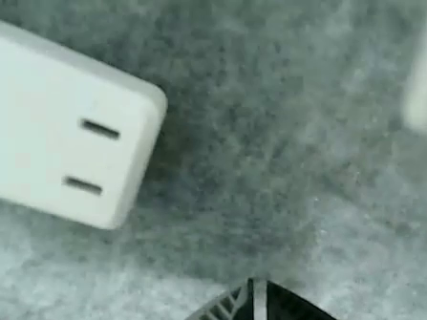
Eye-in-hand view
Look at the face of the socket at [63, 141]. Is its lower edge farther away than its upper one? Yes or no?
yes
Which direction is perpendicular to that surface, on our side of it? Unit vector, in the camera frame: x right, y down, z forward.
[-0.04, 0.34, -0.94]
